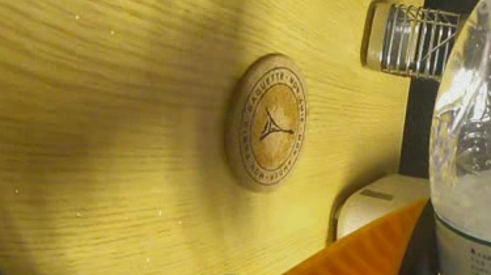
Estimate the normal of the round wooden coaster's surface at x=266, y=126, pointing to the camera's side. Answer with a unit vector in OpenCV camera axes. x=0.80, y=0.14, z=-0.58
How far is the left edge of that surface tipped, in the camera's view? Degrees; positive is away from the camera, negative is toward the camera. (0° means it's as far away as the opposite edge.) -57
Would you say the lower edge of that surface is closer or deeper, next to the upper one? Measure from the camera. deeper
